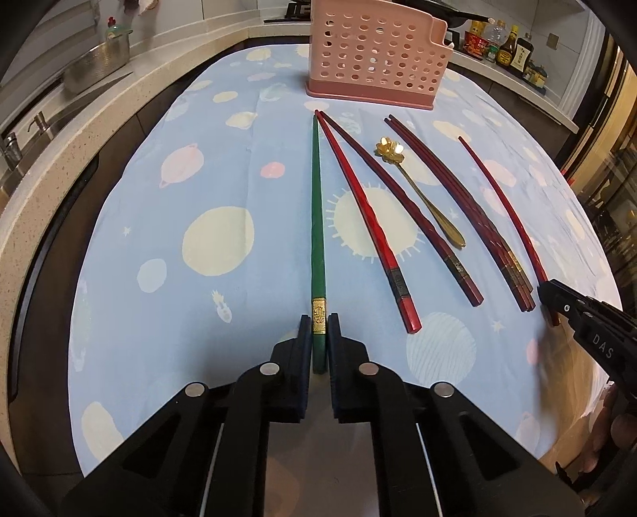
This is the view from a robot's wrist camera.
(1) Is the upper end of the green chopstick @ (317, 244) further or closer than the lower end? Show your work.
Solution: Ends: upper (315, 115); lower (320, 374)
Axis, lower to upper (right, down, forward): (-0.02, -0.87, 0.49)
Result: Further
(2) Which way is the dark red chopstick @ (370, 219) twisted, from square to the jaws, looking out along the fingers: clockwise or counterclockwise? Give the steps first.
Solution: Ends: upper (315, 110); lower (415, 332)
Axis, lower to upper (right, down, forward): (-0.24, -0.85, 0.46)
Fingers: (-0.01, -0.27, 0.96)
Result: Counterclockwise
